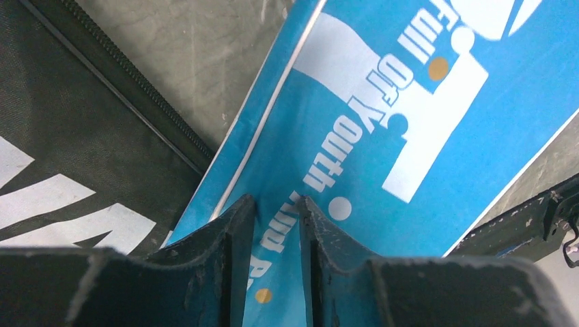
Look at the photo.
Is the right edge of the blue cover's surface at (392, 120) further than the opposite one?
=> Yep.
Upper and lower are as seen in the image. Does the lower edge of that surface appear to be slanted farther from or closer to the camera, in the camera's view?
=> Farther from the camera.
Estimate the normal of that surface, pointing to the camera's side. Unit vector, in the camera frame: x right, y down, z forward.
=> [0.22, 0.27, -0.94]
